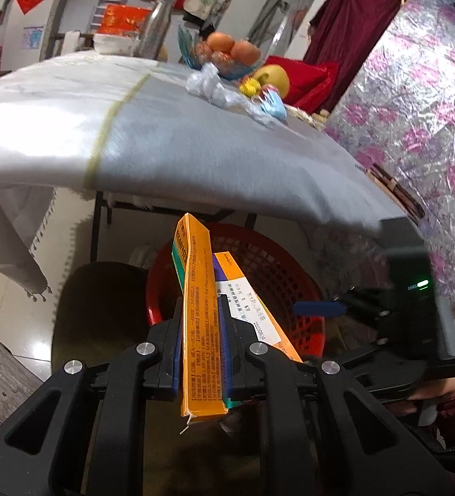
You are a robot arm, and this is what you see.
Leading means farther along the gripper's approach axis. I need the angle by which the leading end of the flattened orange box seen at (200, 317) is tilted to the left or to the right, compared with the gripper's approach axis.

3° left

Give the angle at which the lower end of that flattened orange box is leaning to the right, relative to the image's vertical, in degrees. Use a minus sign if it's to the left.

3

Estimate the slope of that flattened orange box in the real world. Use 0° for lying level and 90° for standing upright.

6°

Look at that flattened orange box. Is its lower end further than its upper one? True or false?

false

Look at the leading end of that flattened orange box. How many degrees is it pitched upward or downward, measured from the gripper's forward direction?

27° up

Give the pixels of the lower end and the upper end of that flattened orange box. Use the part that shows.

(205, 419) and (195, 213)

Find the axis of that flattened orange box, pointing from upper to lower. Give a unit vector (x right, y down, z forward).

(0.13, 0.68, -0.72)

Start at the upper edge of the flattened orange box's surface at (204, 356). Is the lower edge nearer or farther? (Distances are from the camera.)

nearer

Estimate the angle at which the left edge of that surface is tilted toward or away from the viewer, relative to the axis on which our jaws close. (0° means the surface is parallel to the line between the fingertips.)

28° toward

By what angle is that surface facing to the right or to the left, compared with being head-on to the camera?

31° right

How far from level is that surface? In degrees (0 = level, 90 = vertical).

11°

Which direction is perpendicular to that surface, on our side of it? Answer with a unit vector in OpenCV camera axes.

(0.54, -0.66, -0.52)

